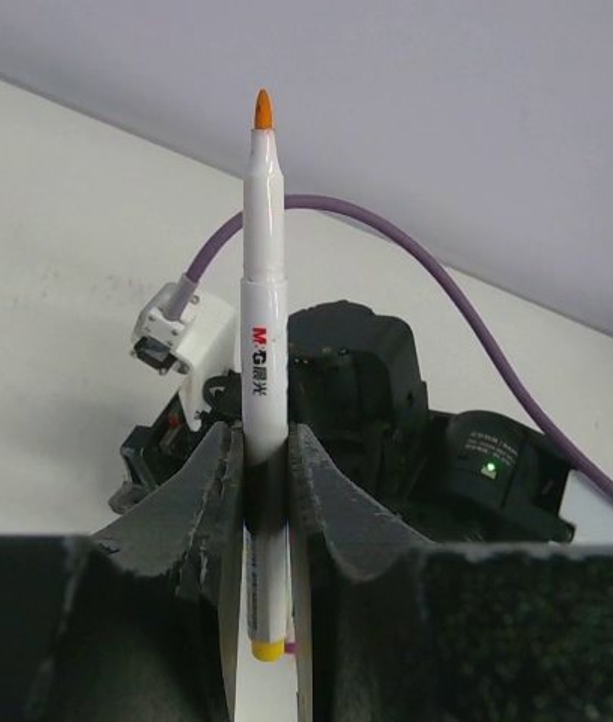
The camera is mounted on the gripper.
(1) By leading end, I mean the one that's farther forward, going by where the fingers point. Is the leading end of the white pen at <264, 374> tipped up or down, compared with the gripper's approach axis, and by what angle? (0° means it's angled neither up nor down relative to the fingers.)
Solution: 53° up.
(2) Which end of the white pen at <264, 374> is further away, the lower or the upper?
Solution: Lower.
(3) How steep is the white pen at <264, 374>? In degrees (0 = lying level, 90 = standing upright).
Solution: 41°.
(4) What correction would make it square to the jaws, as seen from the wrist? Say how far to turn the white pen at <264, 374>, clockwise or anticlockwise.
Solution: 0°.
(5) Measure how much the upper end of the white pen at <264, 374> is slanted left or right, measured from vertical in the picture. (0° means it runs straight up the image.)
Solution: 0°.
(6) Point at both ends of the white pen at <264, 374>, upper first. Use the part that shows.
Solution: <263, 90> and <266, 661>
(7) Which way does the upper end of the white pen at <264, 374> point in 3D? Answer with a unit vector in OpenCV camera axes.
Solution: [0.01, -0.98, -0.21]
